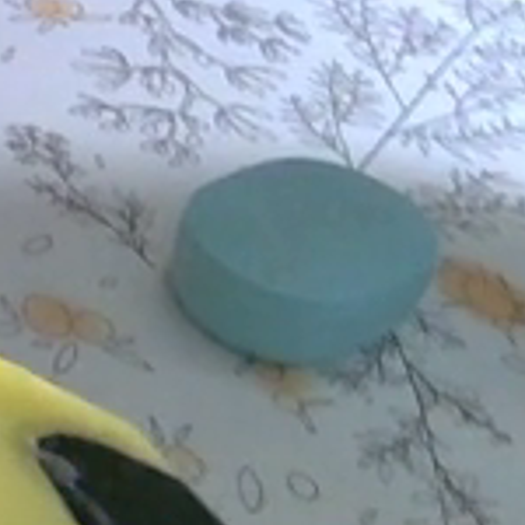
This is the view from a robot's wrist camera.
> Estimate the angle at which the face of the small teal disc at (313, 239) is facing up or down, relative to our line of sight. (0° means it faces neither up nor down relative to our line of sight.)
Up by 50 degrees.
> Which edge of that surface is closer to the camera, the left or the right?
The left edge.
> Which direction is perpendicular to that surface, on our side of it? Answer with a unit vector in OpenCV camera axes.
(0.28, -0.72, -0.64)
